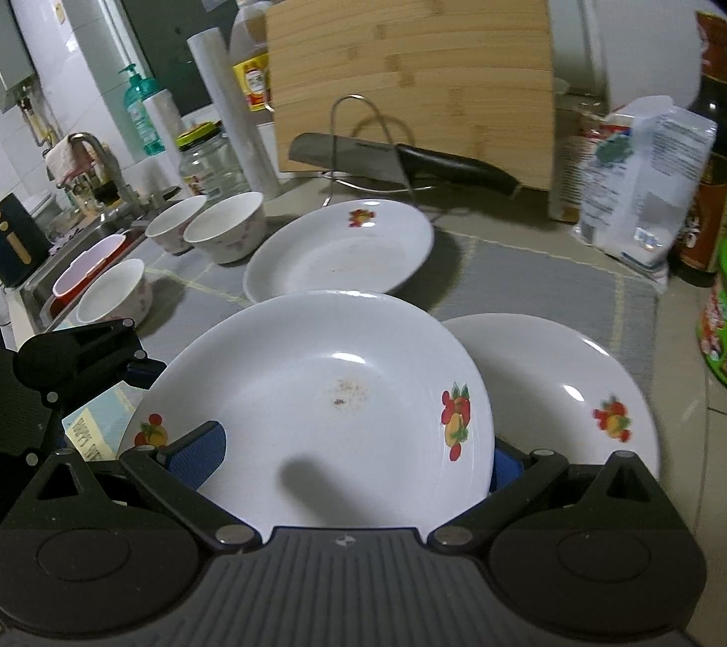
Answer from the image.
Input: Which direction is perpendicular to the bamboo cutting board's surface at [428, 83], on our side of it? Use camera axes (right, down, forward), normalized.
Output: x=-0.57, y=0.42, z=-0.71
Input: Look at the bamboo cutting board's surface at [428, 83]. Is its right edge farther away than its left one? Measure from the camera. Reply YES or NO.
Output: NO
